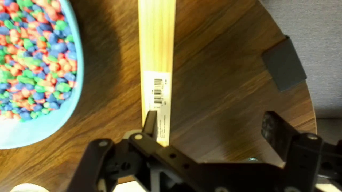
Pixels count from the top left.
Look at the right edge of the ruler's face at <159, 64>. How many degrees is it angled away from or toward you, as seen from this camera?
toward me by 4 deg
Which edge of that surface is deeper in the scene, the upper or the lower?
the lower edge
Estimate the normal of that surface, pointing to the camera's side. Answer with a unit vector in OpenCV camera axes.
[-0.02, 0.51, -0.86]
